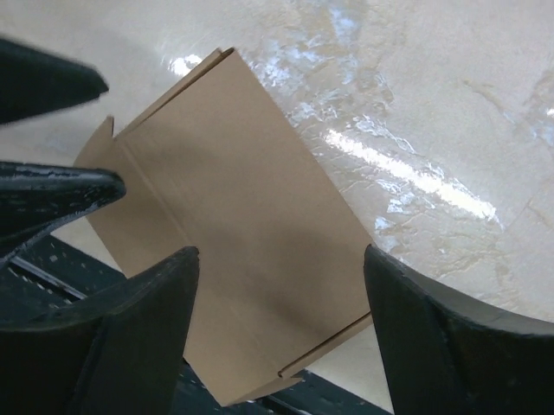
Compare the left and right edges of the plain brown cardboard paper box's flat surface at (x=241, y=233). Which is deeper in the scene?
Left.
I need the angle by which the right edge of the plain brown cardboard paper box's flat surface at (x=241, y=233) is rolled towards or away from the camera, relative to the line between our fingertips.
Towards by 6 degrees.
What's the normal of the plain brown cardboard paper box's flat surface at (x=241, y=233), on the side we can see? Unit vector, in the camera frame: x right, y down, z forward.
[-0.12, 0.03, -0.99]
